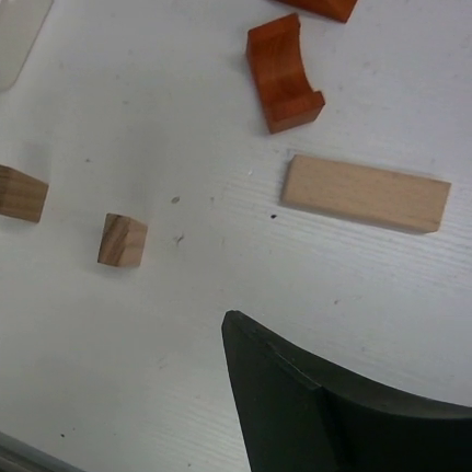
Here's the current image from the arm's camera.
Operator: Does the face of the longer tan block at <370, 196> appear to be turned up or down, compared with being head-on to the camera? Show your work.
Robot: Normal (right, down, forward): [0.03, -0.09, -1.00]
Result: Up.
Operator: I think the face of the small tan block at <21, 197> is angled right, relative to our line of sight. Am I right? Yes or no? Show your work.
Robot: Normal (right, down, forward): [0.96, 0.26, 0.01]
Result: Yes.
